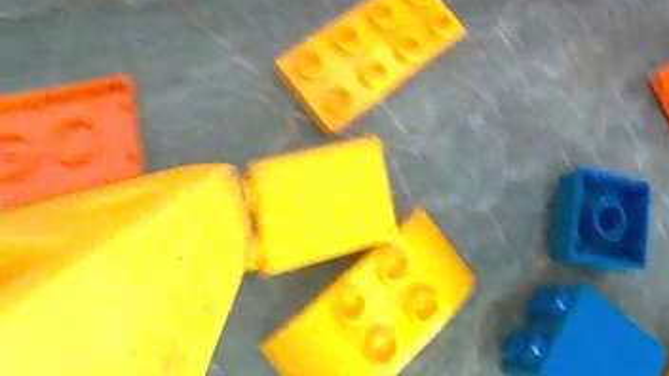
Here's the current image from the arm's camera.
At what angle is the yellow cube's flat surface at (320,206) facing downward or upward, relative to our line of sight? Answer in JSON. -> {"direction": "up", "degrees": 5}
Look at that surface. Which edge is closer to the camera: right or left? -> left
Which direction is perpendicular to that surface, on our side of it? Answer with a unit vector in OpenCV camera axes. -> (0.18, -0.11, -0.98)
